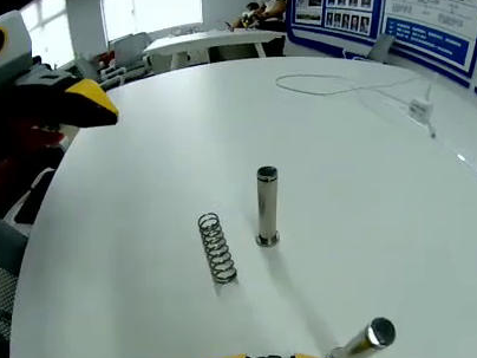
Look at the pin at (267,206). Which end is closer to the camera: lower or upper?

Upper.

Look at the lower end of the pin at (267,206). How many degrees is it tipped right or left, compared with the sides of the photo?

0 deg.

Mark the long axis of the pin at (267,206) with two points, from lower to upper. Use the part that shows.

(267,246) and (267,165)

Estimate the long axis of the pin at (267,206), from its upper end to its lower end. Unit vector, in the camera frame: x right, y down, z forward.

x=0.08, y=0.78, z=0.62

